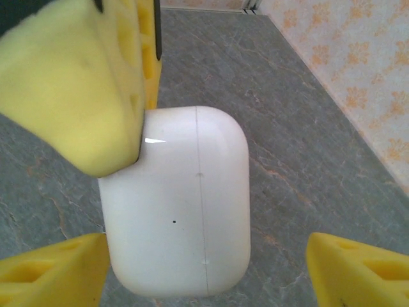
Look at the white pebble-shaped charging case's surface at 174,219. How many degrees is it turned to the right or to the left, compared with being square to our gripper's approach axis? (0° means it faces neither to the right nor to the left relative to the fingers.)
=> right by 1 deg
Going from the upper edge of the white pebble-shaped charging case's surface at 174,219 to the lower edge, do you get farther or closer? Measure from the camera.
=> farther
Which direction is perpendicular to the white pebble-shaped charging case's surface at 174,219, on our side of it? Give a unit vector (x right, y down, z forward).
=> [0.01, 0.14, -0.99]
